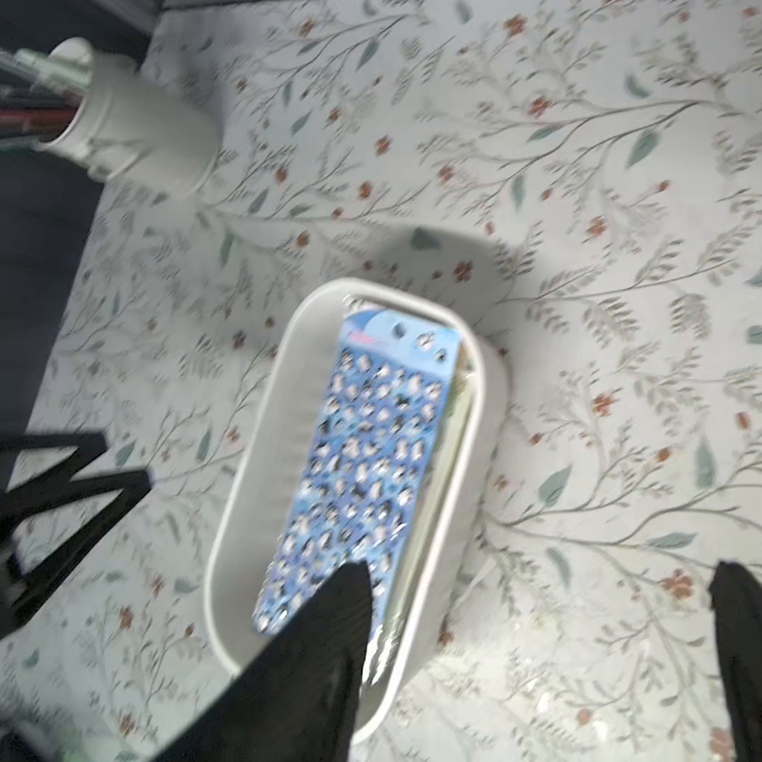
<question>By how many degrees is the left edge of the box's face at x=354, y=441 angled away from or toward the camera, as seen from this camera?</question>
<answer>39 degrees away</answer>
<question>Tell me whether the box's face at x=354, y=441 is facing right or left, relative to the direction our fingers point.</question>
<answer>Left</answer>
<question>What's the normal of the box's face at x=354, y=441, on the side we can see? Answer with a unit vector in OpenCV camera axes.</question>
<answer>x=-0.60, y=-0.08, z=-0.80</answer>
